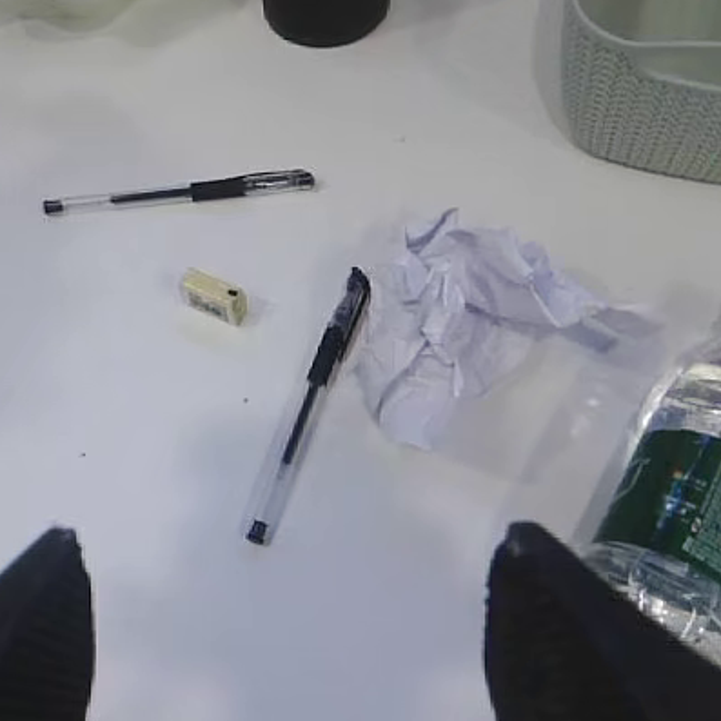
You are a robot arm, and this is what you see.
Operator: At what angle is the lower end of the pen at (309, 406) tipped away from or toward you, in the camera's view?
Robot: 18 degrees toward me.
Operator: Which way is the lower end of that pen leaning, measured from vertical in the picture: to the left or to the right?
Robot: To the left.
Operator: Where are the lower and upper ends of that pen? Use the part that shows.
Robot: (254, 543) and (363, 271)
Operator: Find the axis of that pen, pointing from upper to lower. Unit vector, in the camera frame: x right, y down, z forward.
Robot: (-0.33, 0.87, -0.37)
